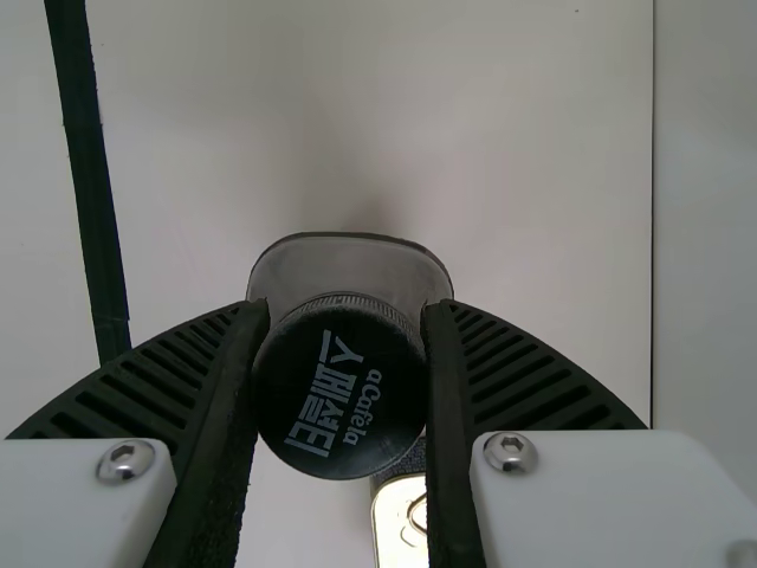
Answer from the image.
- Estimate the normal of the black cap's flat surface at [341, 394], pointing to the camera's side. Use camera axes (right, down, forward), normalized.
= (0.01, 0.13, -0.99)
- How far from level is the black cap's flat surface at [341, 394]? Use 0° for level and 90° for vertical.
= 3°
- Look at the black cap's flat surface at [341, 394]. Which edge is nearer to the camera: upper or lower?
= upper
